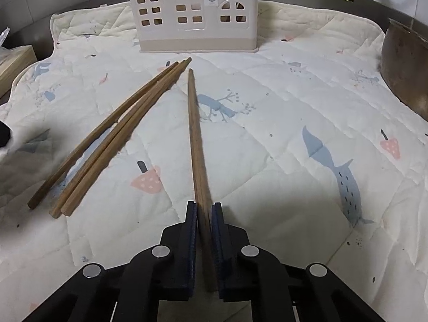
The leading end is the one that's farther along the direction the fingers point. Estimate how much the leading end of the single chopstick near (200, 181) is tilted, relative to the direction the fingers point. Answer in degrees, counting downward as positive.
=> -31
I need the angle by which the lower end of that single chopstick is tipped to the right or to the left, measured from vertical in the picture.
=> to the right by 6°
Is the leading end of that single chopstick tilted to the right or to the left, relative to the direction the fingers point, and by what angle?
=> to the left by 6°
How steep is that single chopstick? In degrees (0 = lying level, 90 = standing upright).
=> 1°
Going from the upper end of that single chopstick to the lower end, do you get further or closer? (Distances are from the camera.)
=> closer
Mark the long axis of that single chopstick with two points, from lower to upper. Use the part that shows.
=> (211, 292) and (189, 69)
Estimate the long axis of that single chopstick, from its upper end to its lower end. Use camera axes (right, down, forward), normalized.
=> [0.12, 0.74, -0.66]
